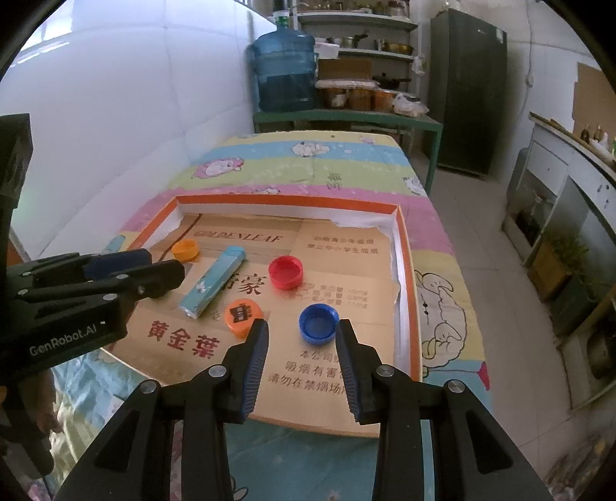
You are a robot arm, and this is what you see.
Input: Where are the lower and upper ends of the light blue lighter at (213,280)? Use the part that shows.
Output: (185,314) and (241,247)
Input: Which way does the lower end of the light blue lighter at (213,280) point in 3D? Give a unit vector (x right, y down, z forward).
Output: [-0.43, 0.65, -0.63]
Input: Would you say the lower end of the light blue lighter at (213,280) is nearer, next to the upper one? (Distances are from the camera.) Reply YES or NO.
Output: YES
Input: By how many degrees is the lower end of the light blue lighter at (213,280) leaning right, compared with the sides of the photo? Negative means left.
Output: -40
